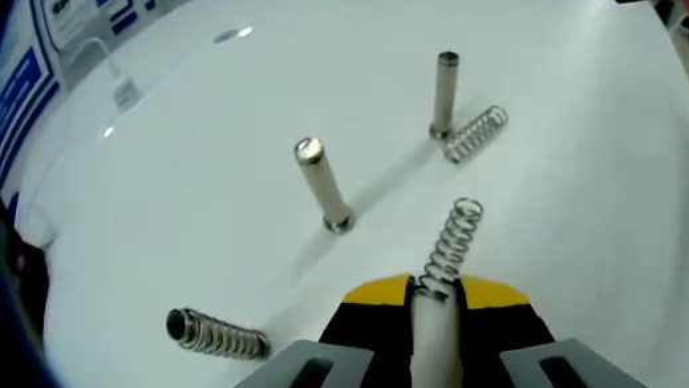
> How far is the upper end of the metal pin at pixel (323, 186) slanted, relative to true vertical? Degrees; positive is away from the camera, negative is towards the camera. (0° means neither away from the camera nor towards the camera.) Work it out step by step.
Ends: upper (305, 139); lower (344, 231)
Axis, lower to upper (right, down, forward): x=-0.18, y=-0.54, z=-0.82
Up: x=-0.19, y=-0.54, z=-0.82
Result: -1
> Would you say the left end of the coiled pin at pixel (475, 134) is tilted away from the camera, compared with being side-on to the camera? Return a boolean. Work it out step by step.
Ends: left (446, 157); right (504, 110)
Axis, right to left (right, down, forward): x=-0.80, y=0.57, z=-0.17
Result: false
